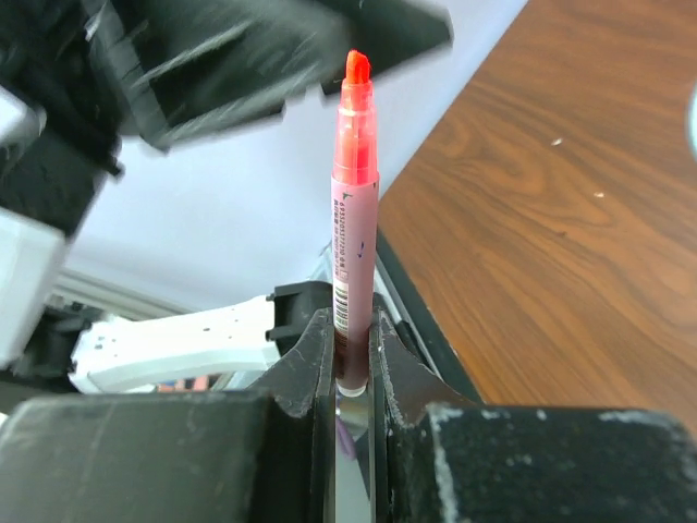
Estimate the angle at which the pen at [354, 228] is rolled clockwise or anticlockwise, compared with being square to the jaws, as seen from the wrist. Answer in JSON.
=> {"direction": "clockwise", "degrees": 2}
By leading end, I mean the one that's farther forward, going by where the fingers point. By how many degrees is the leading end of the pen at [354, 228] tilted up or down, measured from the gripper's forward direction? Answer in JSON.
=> {"direction": "up", "degrees": 75}
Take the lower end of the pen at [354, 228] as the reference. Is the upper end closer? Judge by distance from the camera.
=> yes
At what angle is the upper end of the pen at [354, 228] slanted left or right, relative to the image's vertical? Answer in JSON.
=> {"direction": "right", "degrees": 2}
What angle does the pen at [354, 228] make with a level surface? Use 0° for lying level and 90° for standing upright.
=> 35 degrees
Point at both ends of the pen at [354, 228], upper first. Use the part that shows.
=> [359, 50] and [349, 396]
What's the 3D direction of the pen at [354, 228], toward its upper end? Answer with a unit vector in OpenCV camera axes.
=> x=0.02, y=-0.82, z=-0.57
